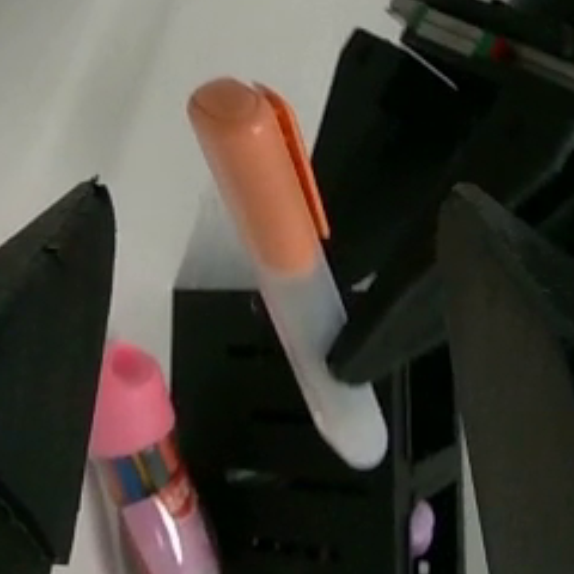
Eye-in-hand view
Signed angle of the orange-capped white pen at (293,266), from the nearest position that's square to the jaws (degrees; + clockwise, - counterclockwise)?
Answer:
-14
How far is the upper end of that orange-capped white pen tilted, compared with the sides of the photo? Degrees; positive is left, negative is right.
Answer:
17
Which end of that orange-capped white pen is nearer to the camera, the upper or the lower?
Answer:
Upper
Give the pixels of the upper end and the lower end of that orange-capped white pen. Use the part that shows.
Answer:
(233,73) and (357,473)
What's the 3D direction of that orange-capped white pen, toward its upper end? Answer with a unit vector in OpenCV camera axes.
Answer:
[-0.23, -0.70, -0.67]
